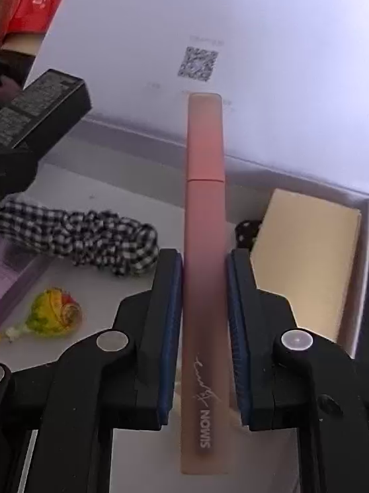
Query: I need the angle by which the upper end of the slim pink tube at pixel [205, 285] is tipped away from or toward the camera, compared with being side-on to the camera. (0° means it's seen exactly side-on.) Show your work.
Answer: Ends: upper [204, 93]; lower [206, 474]
Axis, lower to upper (right, down, forward): (0.02, -0.93, 0.37)
Result: 20 degrees away
